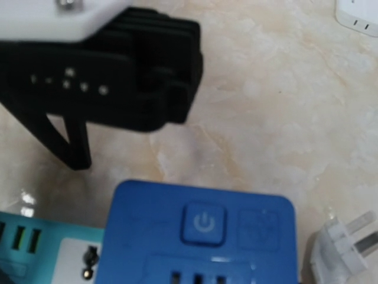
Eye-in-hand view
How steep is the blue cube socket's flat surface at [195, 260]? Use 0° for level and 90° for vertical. 5°
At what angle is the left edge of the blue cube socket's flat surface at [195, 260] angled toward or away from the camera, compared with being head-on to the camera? 2° toward the camera
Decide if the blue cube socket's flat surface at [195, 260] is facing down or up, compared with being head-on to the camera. Up
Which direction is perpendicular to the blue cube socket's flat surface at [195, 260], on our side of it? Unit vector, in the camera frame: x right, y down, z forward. (0.01, -0.57, -0.82)
